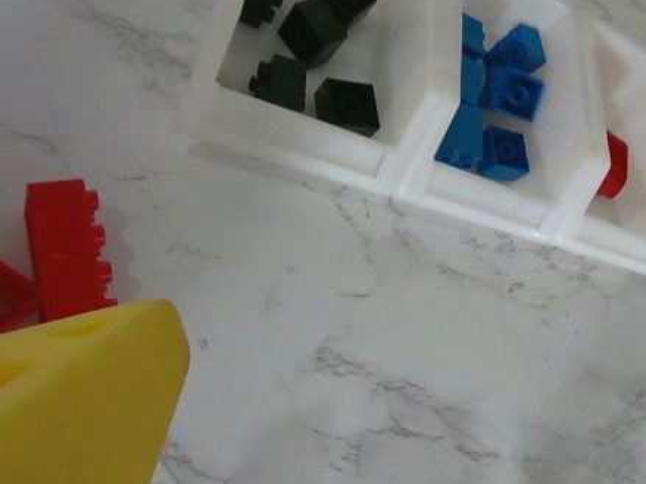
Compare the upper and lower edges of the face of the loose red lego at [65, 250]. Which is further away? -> upper
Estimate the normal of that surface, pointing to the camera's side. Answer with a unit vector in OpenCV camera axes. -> x=0.35, y=-0.33, z=-0.88
